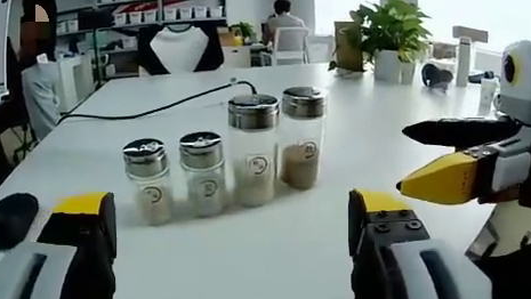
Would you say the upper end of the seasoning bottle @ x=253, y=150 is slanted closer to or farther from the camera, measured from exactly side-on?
Closer to the camera.
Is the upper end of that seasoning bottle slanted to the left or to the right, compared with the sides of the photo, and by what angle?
To the left by 1°.
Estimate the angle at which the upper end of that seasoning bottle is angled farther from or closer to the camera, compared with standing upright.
Farther from the camera by 3°.
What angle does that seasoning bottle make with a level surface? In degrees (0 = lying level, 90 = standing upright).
87°.
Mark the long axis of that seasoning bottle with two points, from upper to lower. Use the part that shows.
x=251, y=95 and x=253, y=206
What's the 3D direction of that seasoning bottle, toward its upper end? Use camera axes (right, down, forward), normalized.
[-0.01, -0.91, -0.42]
